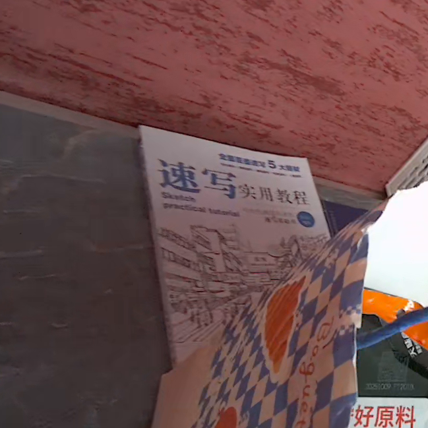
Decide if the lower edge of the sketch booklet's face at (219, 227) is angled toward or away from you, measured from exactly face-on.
Toward.
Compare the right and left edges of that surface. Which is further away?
Right.
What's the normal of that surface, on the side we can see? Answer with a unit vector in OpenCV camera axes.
[0.33, -0.59, -0.73]
